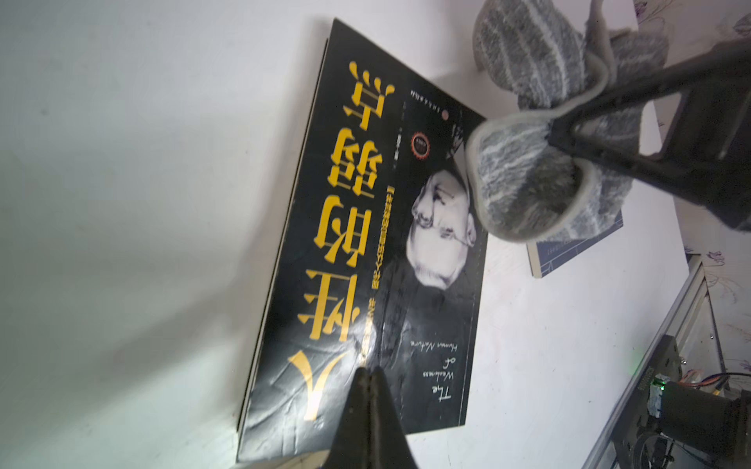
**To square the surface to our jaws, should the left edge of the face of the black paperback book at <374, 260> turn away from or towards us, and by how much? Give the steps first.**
Normal (right, down, forward): (0.49, -0.02, -0.87)
Line between the fingertips: (1.00, 0.00, 0.01)
Result: turn it 29° away from us

